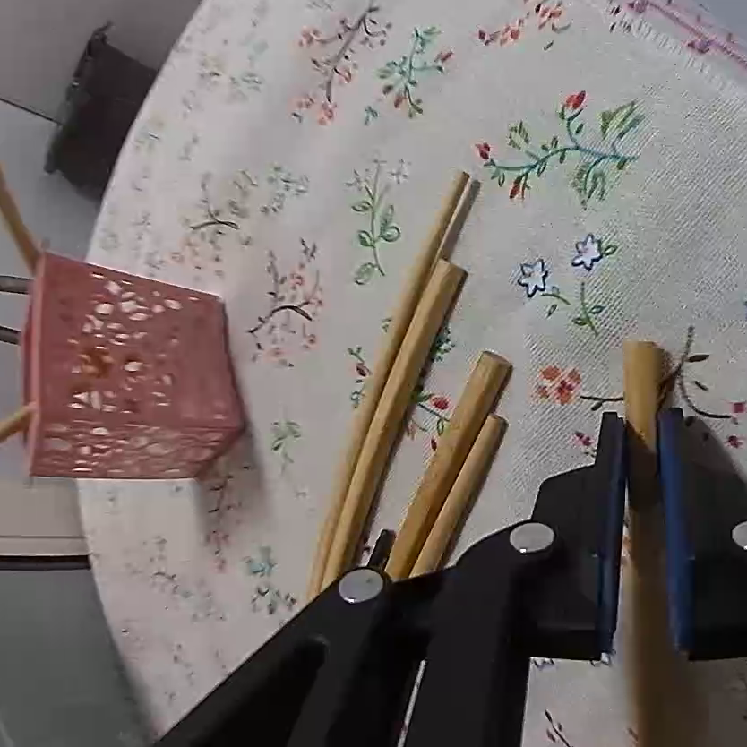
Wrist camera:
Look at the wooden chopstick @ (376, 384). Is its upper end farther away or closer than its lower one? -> Closer.
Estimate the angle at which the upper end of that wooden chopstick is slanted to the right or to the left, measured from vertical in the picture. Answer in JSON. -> {"direction": "right", "degrees": 20}
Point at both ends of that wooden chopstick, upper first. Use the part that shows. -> (467, 174) and (310, 600)
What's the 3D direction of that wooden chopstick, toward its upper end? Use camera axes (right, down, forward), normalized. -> [0.36, -0.89, -0.30]
